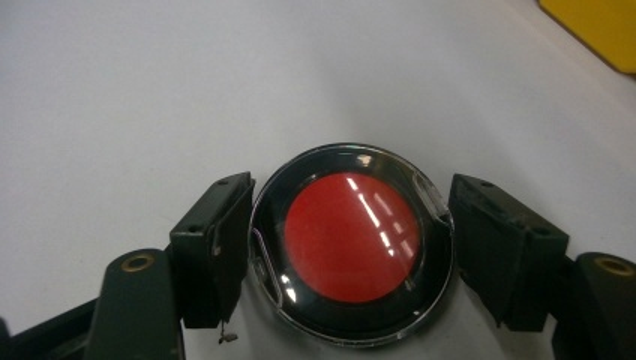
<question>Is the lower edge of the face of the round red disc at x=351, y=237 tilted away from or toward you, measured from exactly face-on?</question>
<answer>Toward.</answer>
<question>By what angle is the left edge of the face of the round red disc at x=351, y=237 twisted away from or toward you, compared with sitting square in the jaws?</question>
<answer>Away by 2°.</answer>
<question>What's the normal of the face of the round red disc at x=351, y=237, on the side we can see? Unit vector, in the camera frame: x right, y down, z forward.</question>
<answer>(-0.02, -0.44, -0.90)</answer>
